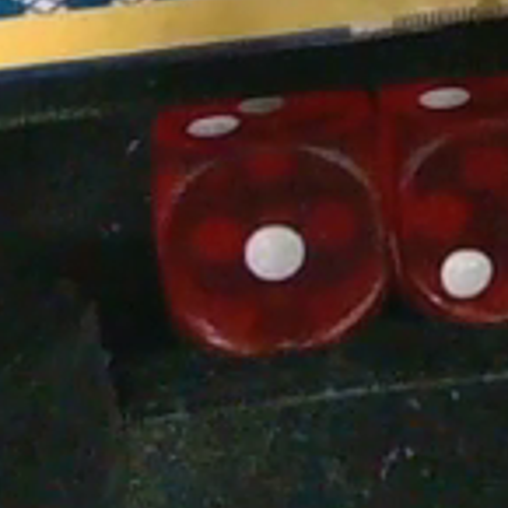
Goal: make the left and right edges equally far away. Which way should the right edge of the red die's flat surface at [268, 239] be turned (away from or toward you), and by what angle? turn it away from me by 2°
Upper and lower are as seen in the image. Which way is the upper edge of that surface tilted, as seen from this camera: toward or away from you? toward
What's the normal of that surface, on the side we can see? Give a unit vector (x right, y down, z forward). [-0.04, 0.36, -0.93]
